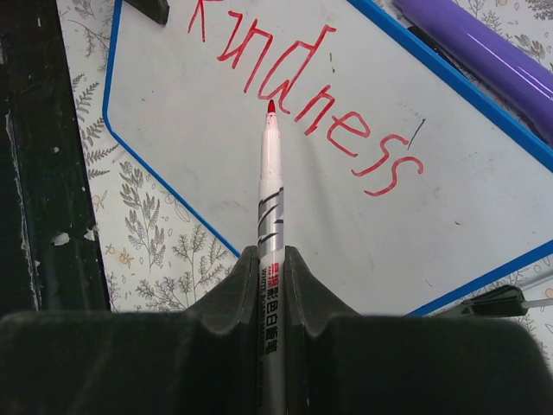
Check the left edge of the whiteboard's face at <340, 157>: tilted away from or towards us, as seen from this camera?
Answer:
away from us
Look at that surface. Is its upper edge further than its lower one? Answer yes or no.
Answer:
no
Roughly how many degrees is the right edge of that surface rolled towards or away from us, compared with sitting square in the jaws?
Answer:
31° towards us
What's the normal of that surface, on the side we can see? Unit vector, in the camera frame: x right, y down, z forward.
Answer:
[-0.52, 0.46, -0.72]
